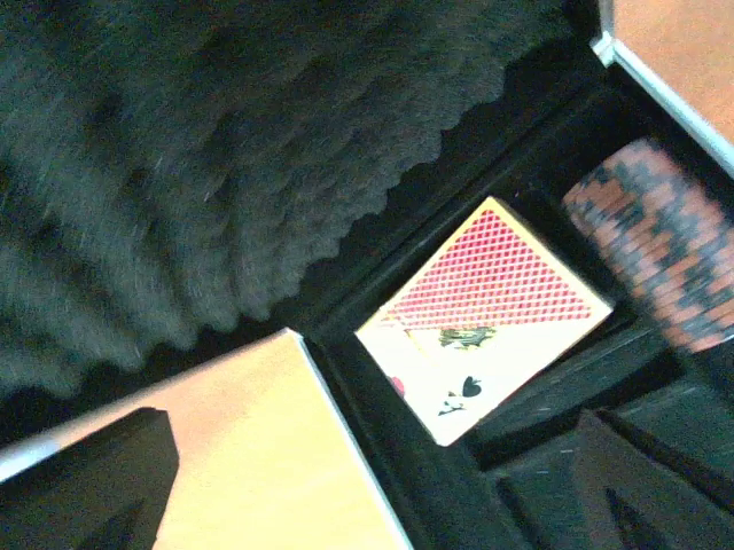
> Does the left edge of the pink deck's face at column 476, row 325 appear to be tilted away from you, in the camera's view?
Yes.
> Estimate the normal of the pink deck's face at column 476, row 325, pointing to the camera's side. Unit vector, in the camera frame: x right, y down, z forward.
[-0.52, 0.01, -0.85]
